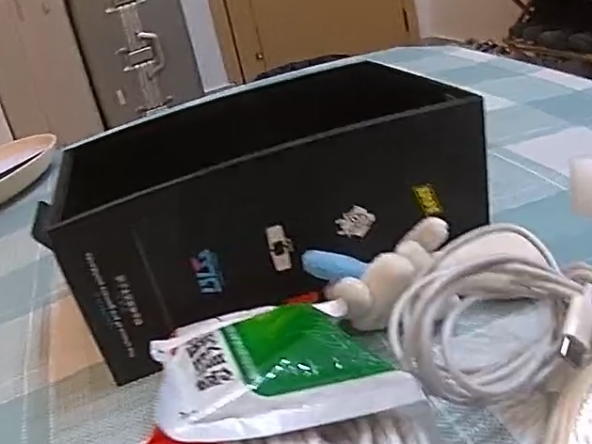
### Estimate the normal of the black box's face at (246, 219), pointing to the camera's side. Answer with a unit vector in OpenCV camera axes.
x=0.31, y=0.35, z=-0.88

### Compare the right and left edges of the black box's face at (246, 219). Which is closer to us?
the left edge

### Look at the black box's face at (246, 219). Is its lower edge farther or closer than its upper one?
farther

